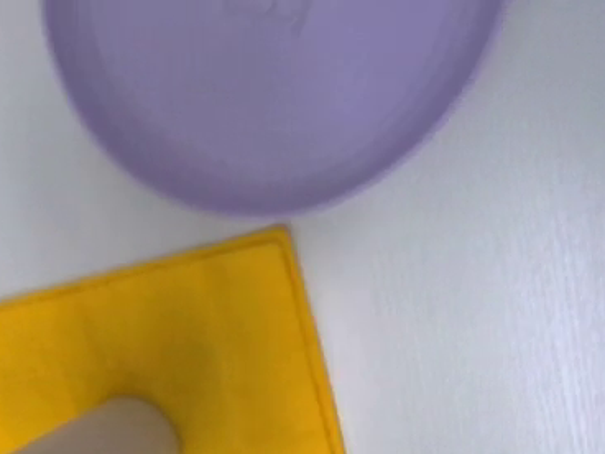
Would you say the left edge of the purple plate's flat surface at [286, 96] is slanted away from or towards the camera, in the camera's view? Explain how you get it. Normal (right, down, forward): [-0.13, 0.12, -0.98]
Result: Away from the camera.
